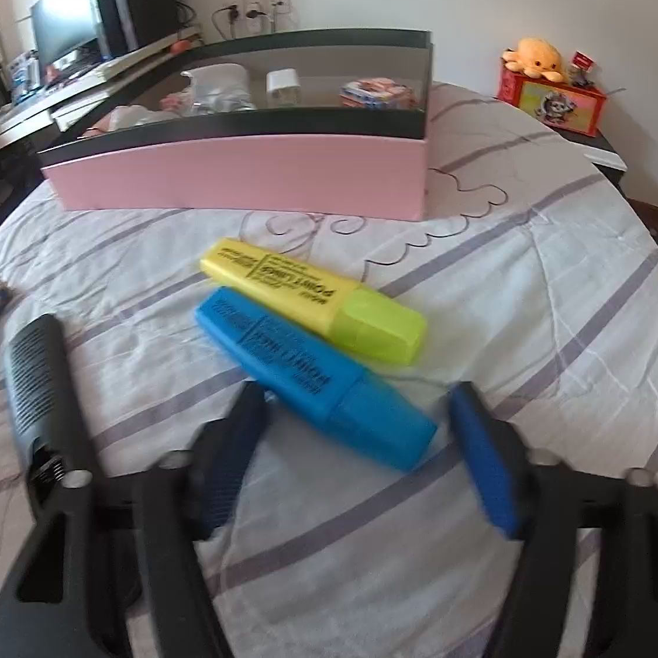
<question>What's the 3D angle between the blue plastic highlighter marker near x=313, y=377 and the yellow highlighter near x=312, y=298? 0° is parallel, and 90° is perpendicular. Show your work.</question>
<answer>Ends: left x=208, y=294; right x=423, y=454
Axis, right to left (right, down, forward): [-0.73, -0.48, 0.48]
Other ends: right x=419, y=348; left x=206, y=246
Other axis, left to right: [0.81, 0.41, -0.41]
Result: 7°.</answer>
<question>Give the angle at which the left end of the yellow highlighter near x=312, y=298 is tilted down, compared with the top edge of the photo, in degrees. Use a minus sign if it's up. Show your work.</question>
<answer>Ends: left x=206, y=246; right x=419, y=348
Result: -26</answer>
